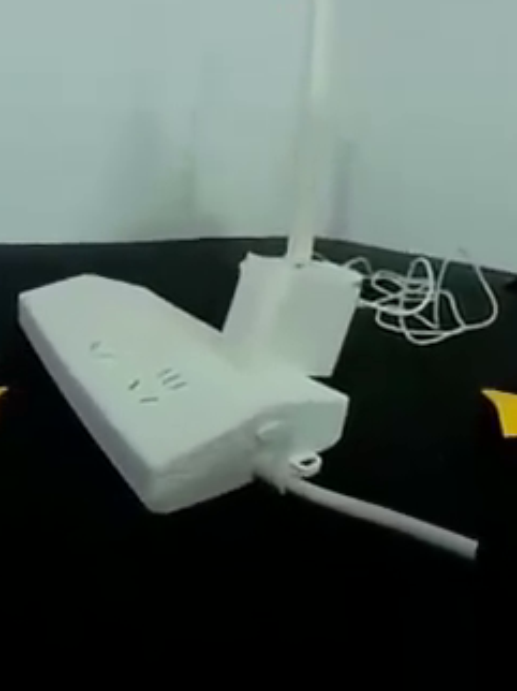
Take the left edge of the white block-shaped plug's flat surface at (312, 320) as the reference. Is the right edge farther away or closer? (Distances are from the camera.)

farther away

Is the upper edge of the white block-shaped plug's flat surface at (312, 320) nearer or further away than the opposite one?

nearer

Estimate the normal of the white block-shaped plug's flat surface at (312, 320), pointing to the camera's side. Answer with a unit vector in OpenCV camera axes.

[0.60, 0.39, -0.70]

